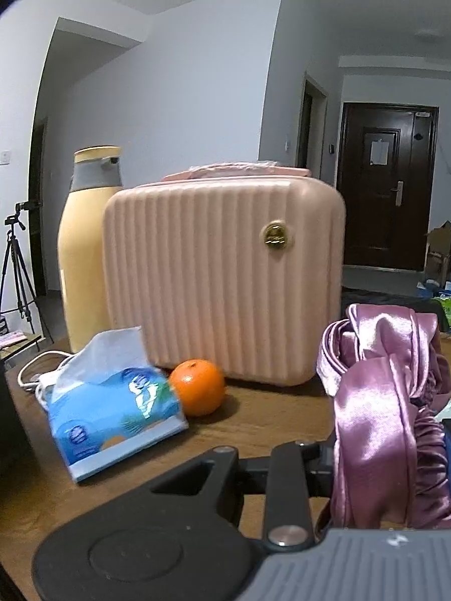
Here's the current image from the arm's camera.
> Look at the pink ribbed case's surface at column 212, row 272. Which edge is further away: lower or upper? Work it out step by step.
Normal (right, down, forward): [-0.45, 0.27, -0.85]
Result: lower
